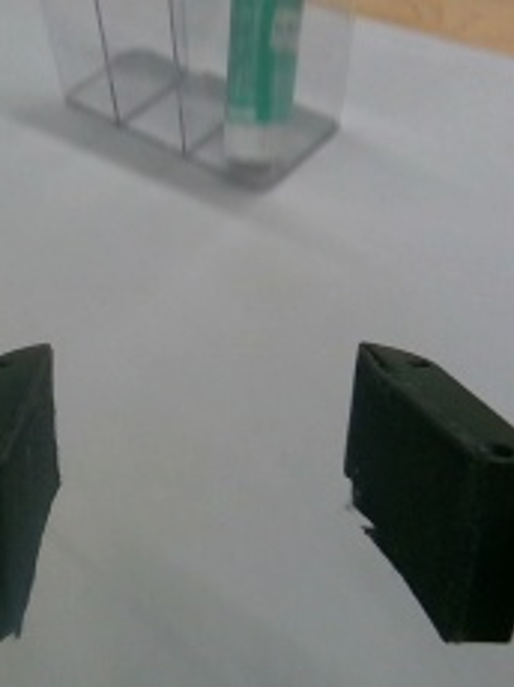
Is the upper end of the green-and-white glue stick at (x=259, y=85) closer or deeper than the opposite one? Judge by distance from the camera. Closer
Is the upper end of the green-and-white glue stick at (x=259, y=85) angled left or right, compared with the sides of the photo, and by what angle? Right by 7°
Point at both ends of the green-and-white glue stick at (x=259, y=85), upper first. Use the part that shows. (x=269, y=0) and (x=250, y=163)
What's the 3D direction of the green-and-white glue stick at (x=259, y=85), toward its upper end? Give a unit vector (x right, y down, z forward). [0.10, -0.60, -0.80]
